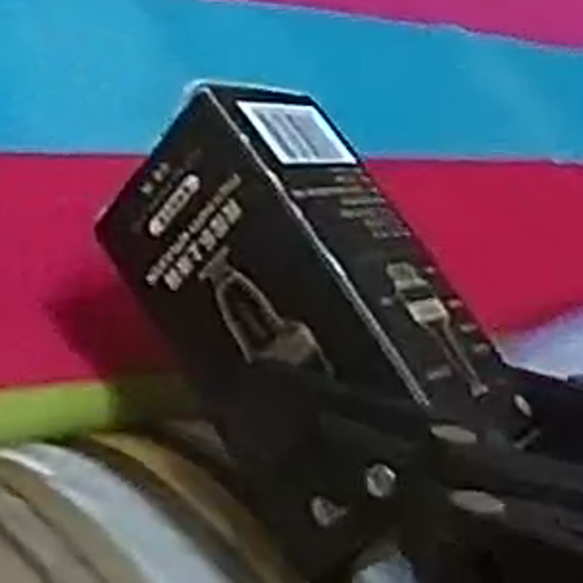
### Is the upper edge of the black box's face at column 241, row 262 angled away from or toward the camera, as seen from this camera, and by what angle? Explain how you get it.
Normal (right, down, forward): (-0.46, -0.02, -0.89)
Result: 2 degrees away.

